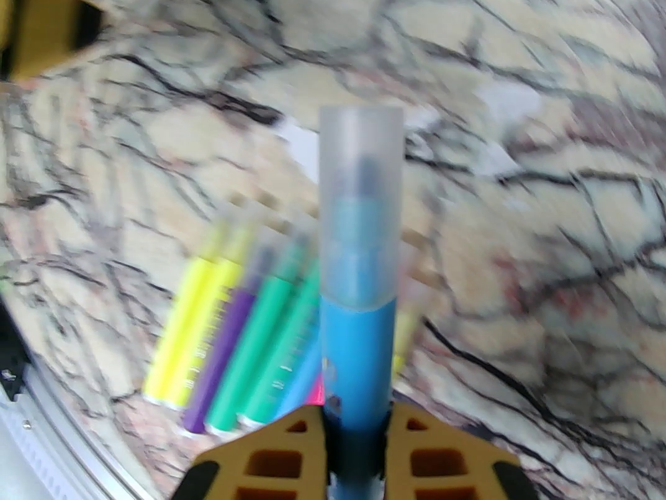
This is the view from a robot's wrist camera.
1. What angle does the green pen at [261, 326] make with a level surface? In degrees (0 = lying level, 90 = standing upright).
3 degrees
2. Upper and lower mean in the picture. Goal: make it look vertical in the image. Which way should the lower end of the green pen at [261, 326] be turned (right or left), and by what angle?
turn it right by 24 degrees
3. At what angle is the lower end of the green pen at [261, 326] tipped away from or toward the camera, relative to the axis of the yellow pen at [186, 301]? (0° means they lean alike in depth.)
toward the camera by 1 degree
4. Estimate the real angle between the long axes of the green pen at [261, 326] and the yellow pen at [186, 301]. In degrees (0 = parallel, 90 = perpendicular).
1 degree
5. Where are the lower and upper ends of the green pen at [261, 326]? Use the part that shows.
[215, 433] and [310, 216]
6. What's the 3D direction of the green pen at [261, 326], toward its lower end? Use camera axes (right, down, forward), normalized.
(-0.40, 0.91, -0.08)
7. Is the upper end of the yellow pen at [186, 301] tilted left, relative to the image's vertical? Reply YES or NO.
NO
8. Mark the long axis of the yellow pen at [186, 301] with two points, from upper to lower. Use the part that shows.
[230, 202] and [149, 400]
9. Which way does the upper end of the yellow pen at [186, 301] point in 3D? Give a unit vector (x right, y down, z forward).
(0.40, -0.91, 0.07)
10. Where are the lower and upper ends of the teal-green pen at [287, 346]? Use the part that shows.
[254, 426] and [321, 264]
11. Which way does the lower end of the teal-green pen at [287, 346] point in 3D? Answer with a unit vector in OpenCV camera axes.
(-0.38, 0.92, -0.05)
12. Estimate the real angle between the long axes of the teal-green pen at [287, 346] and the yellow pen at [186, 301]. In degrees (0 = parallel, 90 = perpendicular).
2 degrees
